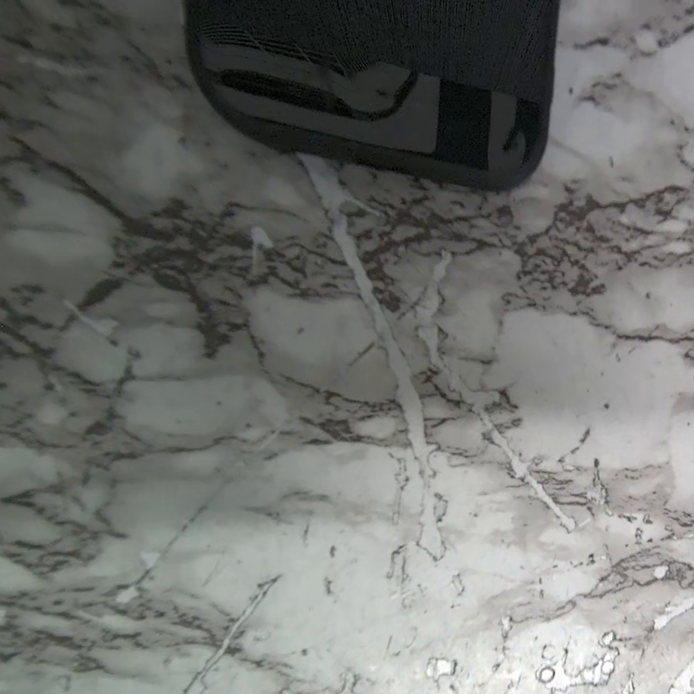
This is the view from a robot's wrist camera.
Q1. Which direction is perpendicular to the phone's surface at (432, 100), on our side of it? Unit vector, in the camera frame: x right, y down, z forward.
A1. (-0.13, -0.06, -0.99)

